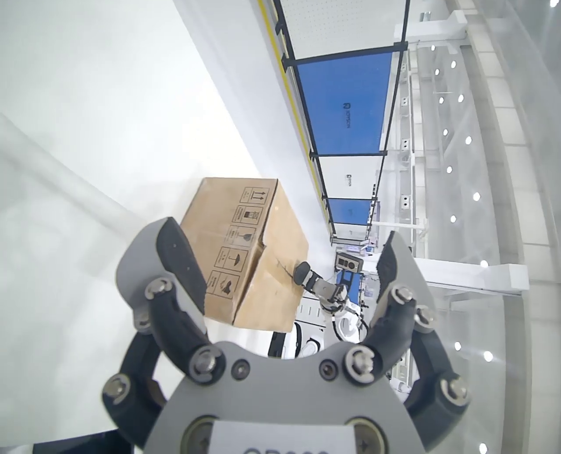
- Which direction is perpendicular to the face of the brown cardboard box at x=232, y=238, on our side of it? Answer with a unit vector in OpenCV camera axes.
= x=-0.28, y=-0.45, z=-0.85
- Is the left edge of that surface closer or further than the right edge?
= Further.
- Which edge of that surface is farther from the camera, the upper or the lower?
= Upper.
